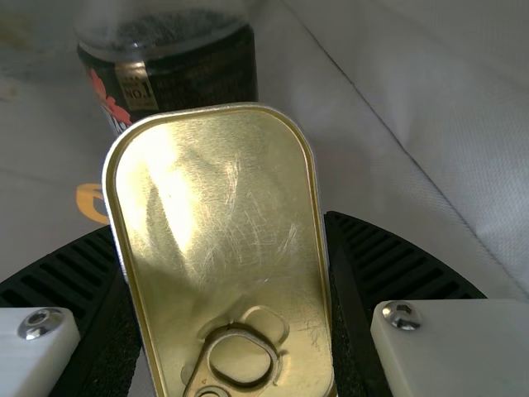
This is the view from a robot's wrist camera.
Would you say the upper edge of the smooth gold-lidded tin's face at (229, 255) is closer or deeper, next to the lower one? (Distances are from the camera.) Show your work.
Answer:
Normal (right, down, forward): x=0.13, y=0.08, z=-0.99
Result: closer
